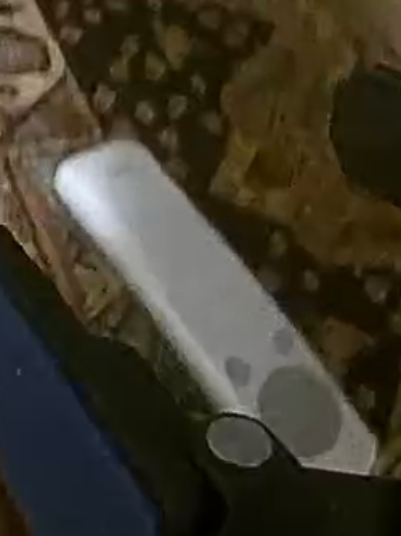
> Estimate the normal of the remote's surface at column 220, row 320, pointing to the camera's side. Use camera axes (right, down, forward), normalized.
[0.41, -0.59, -0.70]
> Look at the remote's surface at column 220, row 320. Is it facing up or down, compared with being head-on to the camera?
Up
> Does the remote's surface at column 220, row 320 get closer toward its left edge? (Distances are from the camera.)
Yes
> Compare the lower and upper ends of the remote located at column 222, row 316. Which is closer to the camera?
Lower
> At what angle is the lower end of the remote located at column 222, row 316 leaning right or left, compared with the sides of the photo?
Right by 39 deg
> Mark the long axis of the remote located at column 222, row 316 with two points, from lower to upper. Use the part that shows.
column 354, row 488 and column 77, row 148
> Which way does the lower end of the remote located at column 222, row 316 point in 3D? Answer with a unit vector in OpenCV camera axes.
[0.66, 0.72, -0.22]
